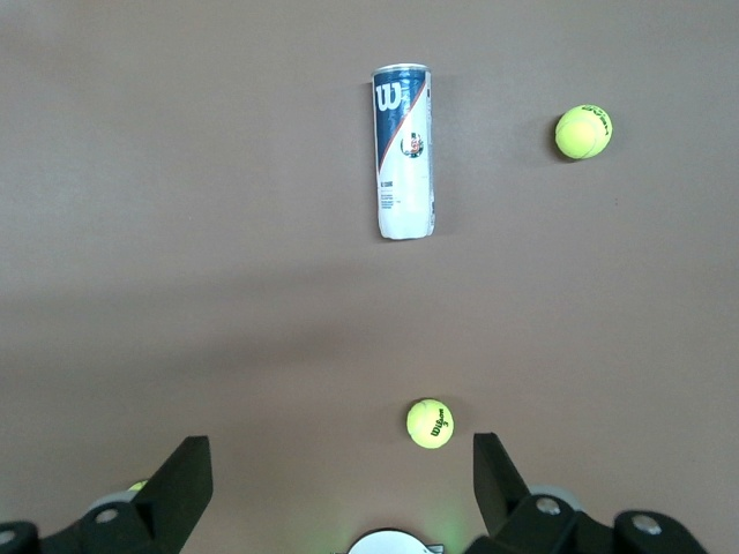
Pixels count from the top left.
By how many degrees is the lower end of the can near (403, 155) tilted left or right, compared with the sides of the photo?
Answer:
right by 5°
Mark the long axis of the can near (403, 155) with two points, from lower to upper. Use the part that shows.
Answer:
(410, 238) and (396, 64)
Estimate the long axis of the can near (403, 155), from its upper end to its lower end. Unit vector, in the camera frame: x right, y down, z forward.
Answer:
x=0.10, y=0.98, z=0.20
